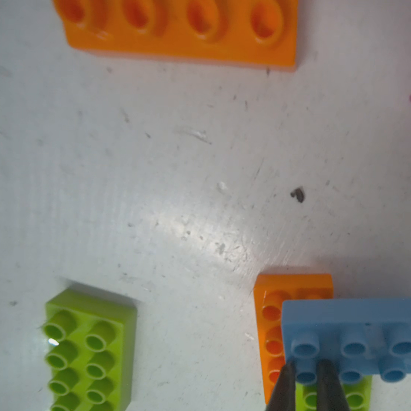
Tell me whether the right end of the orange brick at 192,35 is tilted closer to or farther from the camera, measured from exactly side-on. Closer.
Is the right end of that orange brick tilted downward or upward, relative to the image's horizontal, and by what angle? Down by 2 deg.
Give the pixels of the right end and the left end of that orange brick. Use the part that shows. 296,39 and 63,31
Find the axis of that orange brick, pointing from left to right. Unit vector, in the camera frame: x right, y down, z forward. (0.97, 0.00, -0.23)
